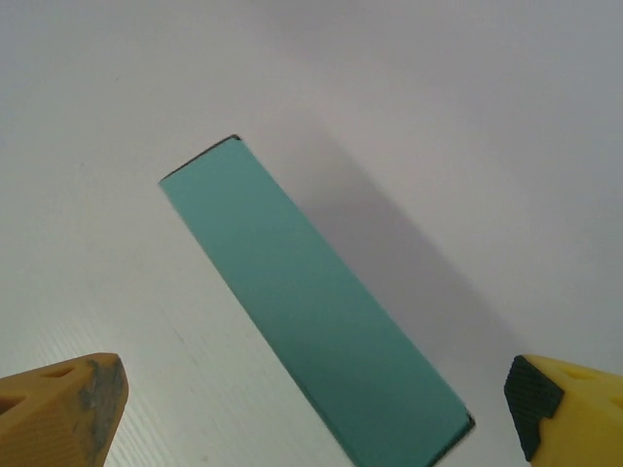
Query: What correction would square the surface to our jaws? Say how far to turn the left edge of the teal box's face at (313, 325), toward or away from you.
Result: 0°
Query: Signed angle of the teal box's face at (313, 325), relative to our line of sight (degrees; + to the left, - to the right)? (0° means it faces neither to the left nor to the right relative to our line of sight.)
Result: 0
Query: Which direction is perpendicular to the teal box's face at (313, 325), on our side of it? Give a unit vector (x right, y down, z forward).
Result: x=-0.01, y=-0.35, z=-0.94
